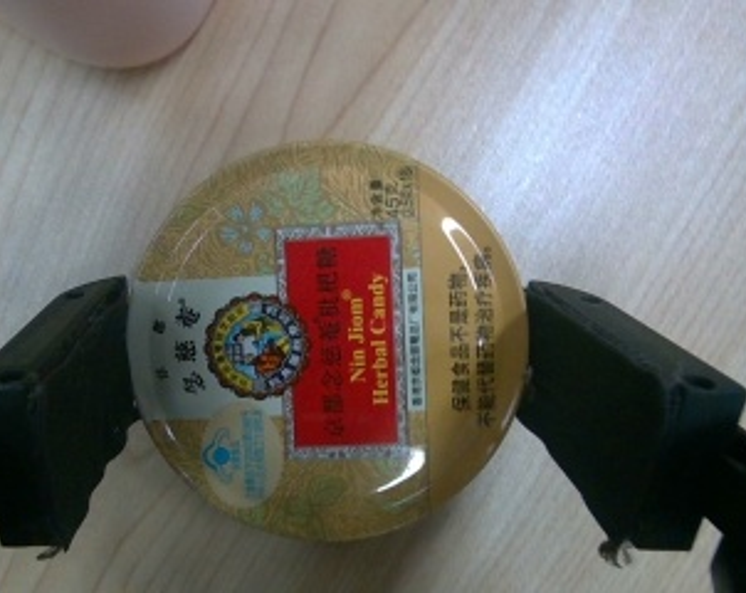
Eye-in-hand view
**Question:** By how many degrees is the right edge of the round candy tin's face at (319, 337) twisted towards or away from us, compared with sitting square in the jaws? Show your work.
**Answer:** Normal (right, down, forward): [0.10, 0.06, -0.99]
Line between the fingertips: [0.98, 0.00, 0.18]
Result: 5 deg towards us

